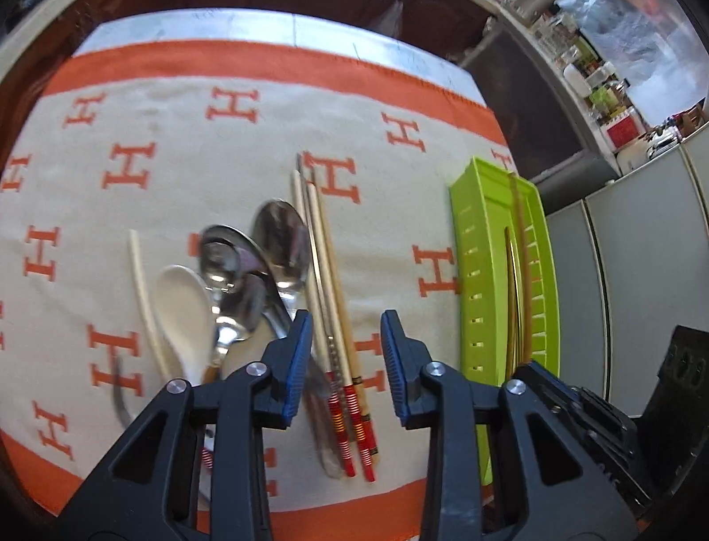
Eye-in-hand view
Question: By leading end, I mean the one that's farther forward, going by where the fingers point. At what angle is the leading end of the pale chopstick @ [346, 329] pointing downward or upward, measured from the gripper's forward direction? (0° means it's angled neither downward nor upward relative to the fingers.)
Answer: up by 60°

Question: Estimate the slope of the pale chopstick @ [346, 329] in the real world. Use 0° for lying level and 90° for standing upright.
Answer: 0°

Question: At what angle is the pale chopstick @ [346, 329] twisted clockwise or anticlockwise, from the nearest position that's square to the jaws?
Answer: anticlockwise by 14°

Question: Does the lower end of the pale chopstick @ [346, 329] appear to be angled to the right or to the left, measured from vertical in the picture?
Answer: right

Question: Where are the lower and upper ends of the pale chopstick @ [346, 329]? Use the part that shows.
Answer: [377, 464] and [318, 190]

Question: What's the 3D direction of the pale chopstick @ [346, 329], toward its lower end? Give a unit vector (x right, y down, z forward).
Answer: x=0.21, y=0.97, z=-0.13

